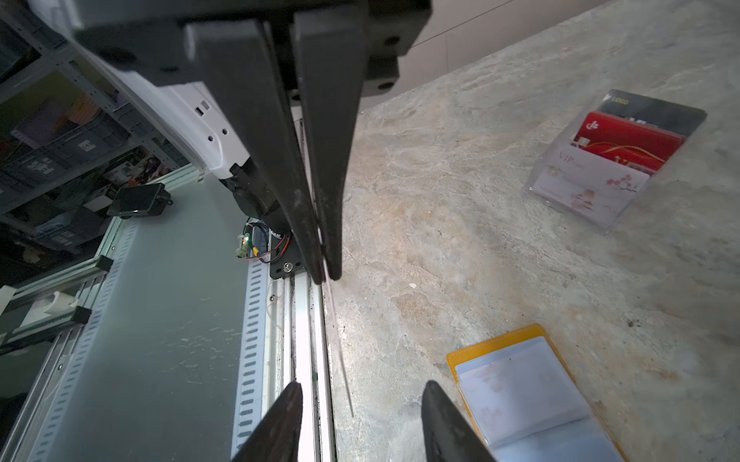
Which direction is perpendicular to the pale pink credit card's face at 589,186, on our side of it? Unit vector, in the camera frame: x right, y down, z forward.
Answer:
x=-0.73, y=0.07, z=-0.68
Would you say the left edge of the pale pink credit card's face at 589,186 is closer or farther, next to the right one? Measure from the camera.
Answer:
farther
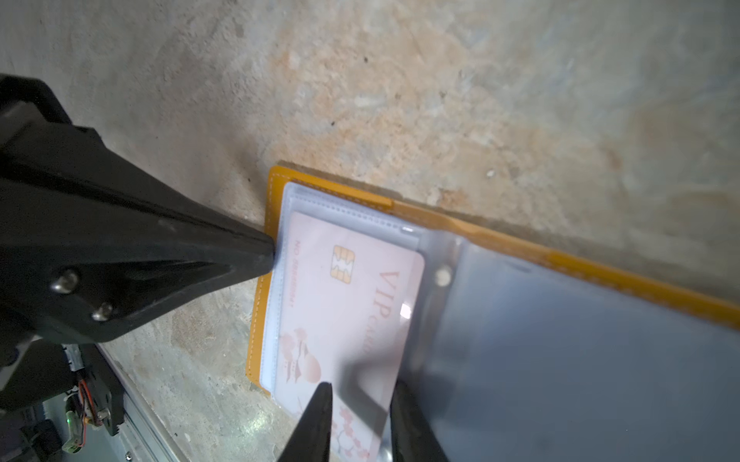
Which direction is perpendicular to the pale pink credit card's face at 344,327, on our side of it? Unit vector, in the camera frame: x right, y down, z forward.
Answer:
x=-0.47, y=0.06, z=-0.88
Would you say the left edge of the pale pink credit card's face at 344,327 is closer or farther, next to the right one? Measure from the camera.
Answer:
farther
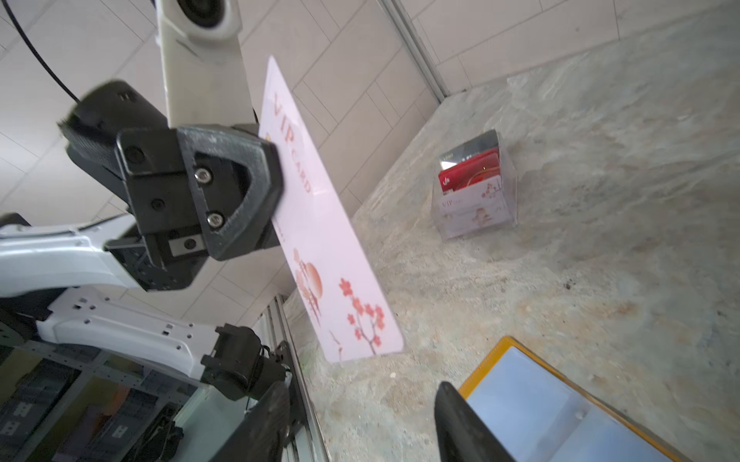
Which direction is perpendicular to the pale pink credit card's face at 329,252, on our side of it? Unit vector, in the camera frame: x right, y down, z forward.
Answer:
x=-0.76, y=0.19, z=-0.62
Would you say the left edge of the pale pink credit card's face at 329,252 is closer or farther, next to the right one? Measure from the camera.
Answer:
farther
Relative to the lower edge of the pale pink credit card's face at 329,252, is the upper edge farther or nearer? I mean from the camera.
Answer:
nearer
